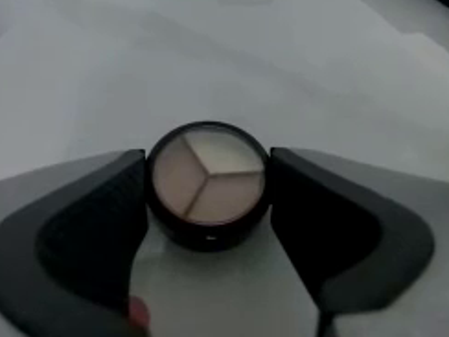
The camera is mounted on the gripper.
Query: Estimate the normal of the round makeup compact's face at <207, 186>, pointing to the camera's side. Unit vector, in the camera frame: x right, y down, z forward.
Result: (0.02, -0.29, -0.96)
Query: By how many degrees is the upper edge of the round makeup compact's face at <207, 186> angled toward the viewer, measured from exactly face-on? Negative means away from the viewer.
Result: -14
